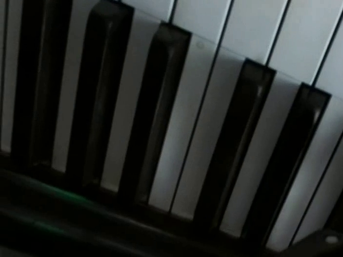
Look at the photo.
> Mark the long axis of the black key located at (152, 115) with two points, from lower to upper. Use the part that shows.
(130, 203) and (174, 26)
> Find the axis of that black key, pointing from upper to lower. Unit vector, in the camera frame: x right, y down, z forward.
(-0.25, 0.87, 0.43)
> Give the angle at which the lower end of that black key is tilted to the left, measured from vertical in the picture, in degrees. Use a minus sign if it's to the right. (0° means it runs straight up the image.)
14
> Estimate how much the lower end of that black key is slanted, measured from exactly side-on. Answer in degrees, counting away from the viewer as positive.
26
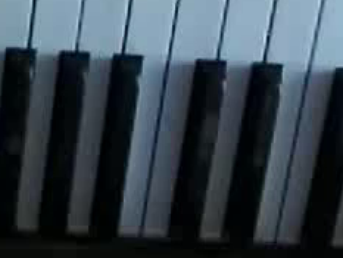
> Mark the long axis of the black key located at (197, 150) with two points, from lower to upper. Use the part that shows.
(181, 241) and (213, 60)
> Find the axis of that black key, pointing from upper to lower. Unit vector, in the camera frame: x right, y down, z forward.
(-0.16, 0.94, 0.29)
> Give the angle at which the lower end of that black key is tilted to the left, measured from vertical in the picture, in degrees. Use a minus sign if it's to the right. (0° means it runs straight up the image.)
10
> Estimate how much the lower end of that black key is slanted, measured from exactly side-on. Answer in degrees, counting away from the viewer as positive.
18
